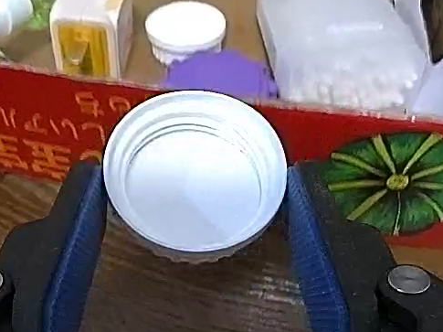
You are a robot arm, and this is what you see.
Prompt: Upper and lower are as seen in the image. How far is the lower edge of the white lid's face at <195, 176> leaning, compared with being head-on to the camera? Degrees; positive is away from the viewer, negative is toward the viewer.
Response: -23

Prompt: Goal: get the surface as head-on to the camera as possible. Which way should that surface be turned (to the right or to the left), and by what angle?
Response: 0 degrees

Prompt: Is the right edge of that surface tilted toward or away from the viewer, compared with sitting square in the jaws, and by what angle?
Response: 0 degrees

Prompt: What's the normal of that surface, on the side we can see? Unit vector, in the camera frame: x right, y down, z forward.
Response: [0.04, -0.41, -0.91]

